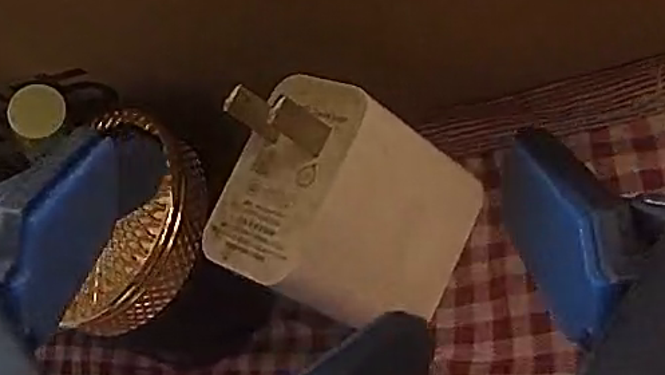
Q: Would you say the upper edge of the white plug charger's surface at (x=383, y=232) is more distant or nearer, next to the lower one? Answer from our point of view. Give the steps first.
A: Normal (right, down, forward): (0.67, 0.24, -0.71)
Result: nearer
